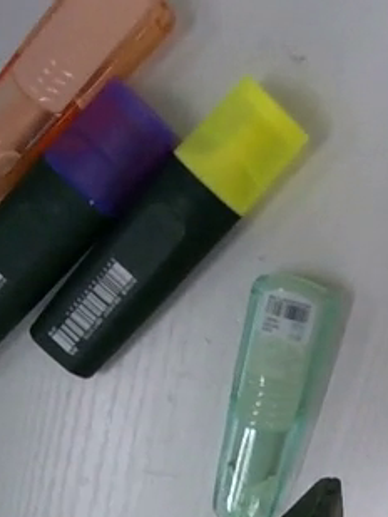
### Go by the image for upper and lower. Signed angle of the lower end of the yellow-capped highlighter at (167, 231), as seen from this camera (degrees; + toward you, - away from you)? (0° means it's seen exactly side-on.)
-9

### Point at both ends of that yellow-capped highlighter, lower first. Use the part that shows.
(56, 360) and (277, 104)

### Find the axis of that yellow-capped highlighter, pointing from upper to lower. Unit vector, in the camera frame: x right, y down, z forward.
(-0.65, 0.75, 0.15)

